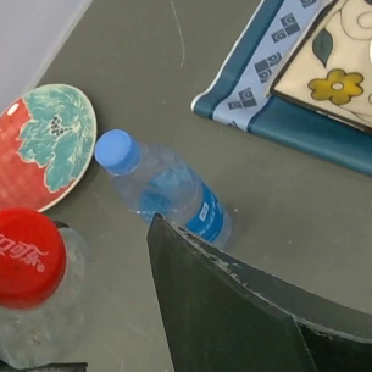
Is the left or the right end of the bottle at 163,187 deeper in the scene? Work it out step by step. Ends: right 234,236; left 97,141
Axis, left to right (right, down, forward): [0.51, 0.39, 0.77]
Result: right
